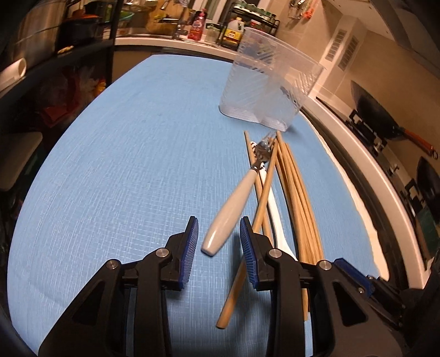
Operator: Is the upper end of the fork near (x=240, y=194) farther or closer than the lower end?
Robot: farther
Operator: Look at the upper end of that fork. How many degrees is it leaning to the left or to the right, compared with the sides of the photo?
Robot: to the right by 28 deg
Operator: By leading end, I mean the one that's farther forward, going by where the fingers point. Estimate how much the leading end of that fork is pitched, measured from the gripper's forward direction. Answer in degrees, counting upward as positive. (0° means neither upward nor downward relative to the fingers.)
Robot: 25
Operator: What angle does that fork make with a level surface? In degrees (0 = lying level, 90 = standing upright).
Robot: 0 deg
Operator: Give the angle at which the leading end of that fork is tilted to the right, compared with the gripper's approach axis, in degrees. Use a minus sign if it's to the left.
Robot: 28
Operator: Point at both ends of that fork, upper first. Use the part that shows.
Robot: (x=272, y=133) and (x=206, y=254)
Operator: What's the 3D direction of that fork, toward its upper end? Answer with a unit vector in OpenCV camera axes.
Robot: [0.43, -0.58, 0.69]
